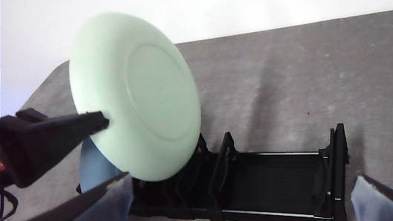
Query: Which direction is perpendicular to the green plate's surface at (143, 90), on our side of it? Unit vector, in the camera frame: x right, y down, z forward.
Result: x=0.80, y=-0.17, z=-0.57
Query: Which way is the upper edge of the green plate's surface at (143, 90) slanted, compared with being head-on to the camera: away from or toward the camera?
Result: away from the camera
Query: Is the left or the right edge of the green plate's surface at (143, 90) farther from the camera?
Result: the right edge
